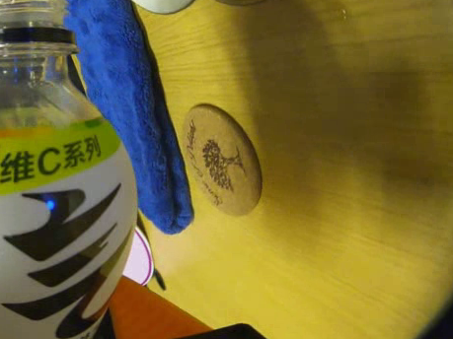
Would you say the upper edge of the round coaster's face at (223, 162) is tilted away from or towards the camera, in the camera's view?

towards the camera

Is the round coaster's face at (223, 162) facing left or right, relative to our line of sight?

left

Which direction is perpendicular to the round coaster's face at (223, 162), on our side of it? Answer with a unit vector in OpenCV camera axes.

[-0.76, 0.43, -0.49]

